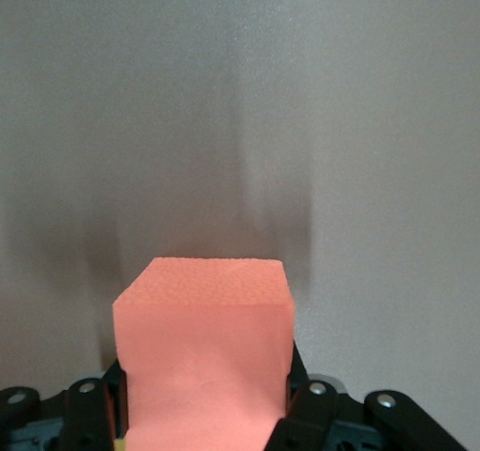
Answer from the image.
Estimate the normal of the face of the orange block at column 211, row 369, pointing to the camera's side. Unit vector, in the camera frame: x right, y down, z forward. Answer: x=0.01, y=0.16, z=-0.99
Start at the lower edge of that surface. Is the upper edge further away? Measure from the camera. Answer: No.
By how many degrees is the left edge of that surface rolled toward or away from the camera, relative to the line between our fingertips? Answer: 0 degrees.
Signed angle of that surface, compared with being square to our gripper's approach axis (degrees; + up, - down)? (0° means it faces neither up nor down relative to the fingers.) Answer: -5
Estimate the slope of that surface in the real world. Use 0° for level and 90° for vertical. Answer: 2 degrees.
